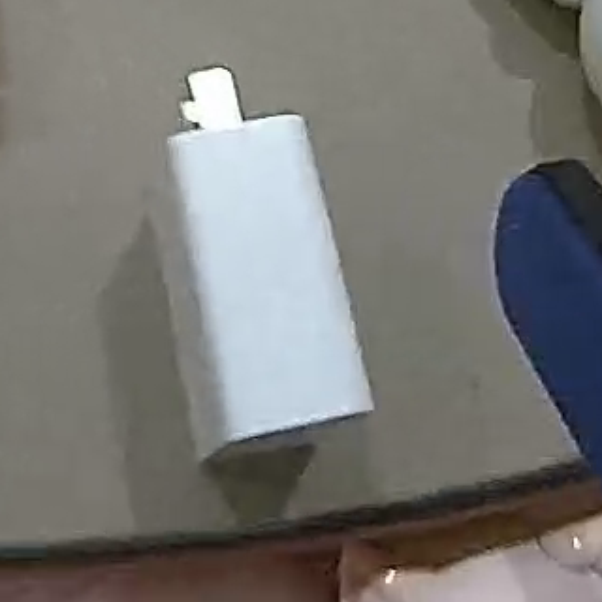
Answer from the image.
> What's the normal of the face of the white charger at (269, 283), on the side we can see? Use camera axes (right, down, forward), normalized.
[0.18, -0.22, -0.96]
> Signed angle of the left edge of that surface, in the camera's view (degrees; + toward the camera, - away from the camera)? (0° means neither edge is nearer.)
9
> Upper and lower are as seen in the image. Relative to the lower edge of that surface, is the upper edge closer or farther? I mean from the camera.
Farther.
